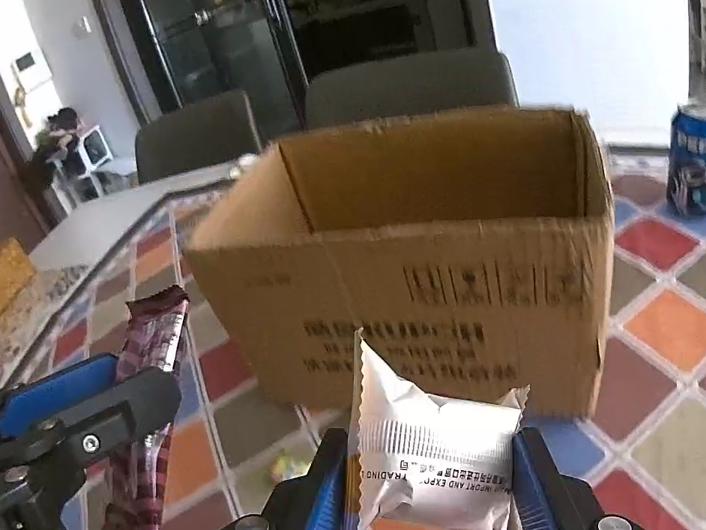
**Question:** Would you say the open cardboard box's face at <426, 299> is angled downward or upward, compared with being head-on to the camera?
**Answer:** Down.

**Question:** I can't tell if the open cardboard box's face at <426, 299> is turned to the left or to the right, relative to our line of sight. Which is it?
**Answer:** Left.

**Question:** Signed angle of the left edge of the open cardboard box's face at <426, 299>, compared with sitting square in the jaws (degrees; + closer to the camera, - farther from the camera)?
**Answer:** -11

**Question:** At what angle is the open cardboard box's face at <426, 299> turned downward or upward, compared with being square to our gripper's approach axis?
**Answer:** 32° down.

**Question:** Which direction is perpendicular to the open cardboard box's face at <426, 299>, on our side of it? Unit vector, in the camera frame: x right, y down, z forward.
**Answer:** [-0.31, 0.64, -0.71]

